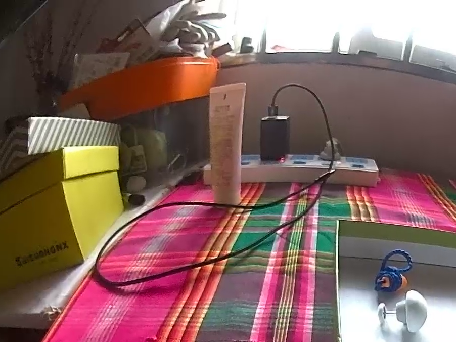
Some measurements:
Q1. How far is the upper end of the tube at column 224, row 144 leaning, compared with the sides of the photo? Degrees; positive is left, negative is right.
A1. -2

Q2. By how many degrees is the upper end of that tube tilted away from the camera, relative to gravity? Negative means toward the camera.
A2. 4

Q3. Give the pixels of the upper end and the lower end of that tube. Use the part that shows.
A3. column 229, row 83 and column 224, row 206

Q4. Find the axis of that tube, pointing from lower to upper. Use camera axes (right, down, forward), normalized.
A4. x=-0.04, y=-0.98, z=-0.18

